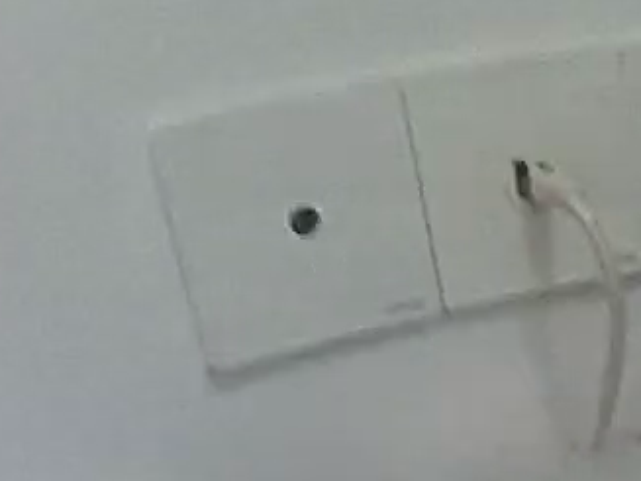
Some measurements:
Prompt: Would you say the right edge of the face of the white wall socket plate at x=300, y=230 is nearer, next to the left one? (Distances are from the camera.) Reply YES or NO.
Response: NO

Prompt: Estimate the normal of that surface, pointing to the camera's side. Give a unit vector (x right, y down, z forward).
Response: (0.37, 0.13, -0.92)

